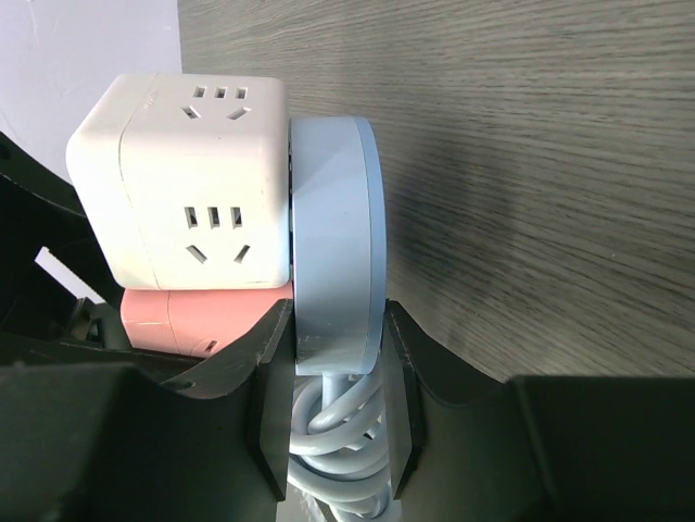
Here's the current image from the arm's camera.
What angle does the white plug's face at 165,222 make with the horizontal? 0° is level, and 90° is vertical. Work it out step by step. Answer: Normal (right, down, forward): [0.10, 0.66, -0.75]
Up: [-0.86, 0.13, -0.49]
Result: 68 deg.
